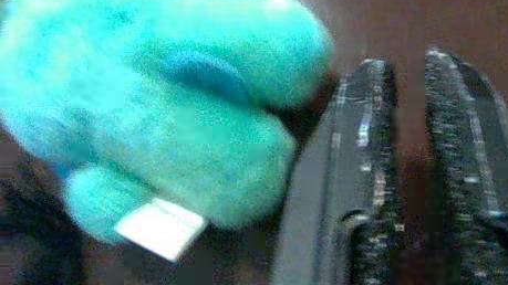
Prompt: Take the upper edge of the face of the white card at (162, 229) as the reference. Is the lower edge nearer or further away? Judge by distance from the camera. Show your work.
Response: Normal (right, down, forward): x=-0.15, y=-0.46, z=-0.87
Result: nearer

